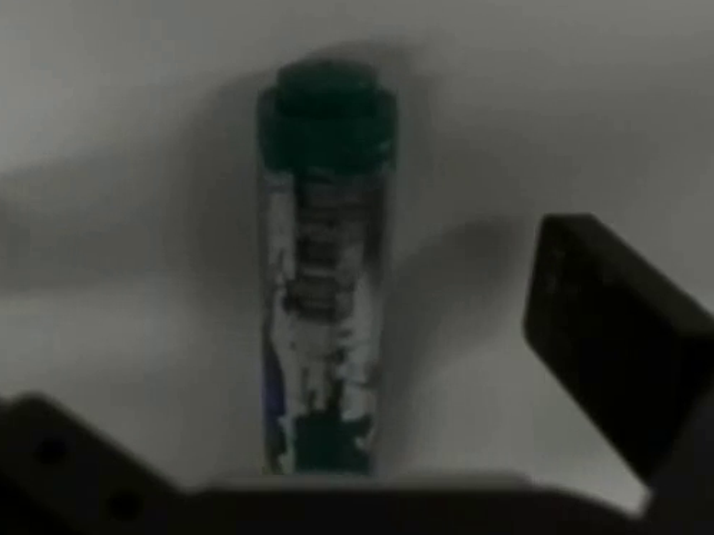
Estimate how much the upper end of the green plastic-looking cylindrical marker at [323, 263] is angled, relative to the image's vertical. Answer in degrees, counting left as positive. -1
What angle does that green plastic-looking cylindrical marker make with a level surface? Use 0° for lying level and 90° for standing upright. 0°
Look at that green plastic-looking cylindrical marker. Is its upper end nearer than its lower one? Yes
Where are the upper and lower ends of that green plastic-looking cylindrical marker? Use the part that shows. [328, 59] and [318, 476]
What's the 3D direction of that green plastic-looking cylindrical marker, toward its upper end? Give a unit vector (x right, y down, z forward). x=0.05, y=-0.89, z=-0.45
